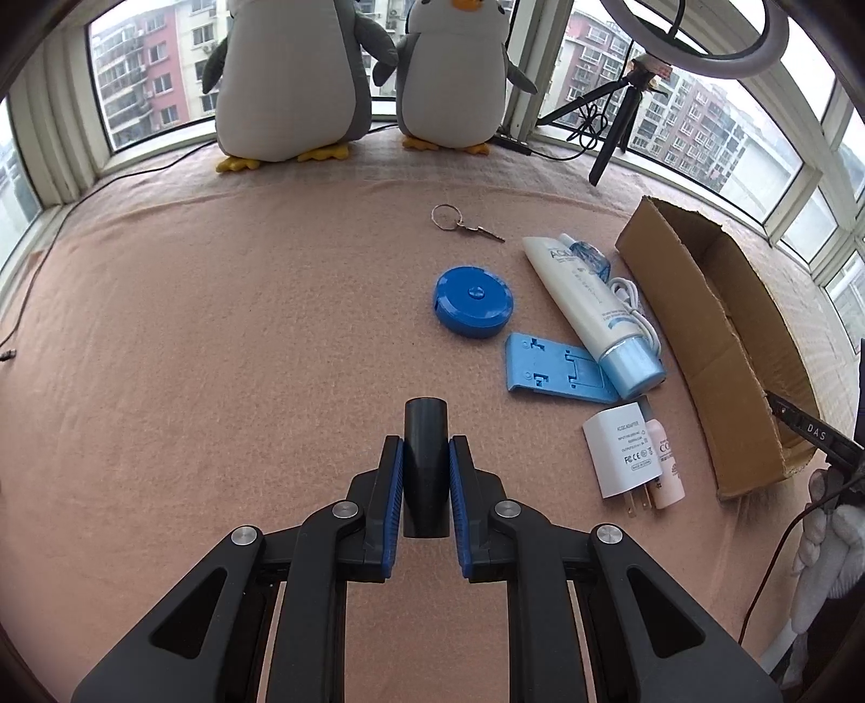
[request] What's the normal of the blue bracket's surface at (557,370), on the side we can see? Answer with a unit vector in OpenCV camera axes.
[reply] [0.20, -0.54, -0.82]
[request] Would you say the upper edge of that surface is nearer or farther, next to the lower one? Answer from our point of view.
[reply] farther
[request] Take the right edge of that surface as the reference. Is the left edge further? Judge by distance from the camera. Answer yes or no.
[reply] no
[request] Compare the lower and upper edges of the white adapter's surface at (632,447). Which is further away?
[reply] upper
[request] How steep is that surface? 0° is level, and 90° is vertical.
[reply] 1 deg
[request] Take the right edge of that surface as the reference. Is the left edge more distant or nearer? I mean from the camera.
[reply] nearer
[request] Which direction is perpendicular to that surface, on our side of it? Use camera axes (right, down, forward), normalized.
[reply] [0.12, -0.53, -0.84]
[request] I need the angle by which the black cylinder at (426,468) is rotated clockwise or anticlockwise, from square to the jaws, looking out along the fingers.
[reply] clockwise by 4 deg
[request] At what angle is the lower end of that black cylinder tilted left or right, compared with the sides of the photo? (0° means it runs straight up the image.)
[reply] left by 3 deg
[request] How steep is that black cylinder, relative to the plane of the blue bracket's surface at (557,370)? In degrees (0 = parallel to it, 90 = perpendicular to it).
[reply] 6 deg
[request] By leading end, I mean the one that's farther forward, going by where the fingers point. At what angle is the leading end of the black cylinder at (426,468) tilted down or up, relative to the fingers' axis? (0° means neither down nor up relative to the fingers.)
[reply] up by 48 deg
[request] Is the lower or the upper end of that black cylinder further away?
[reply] upper
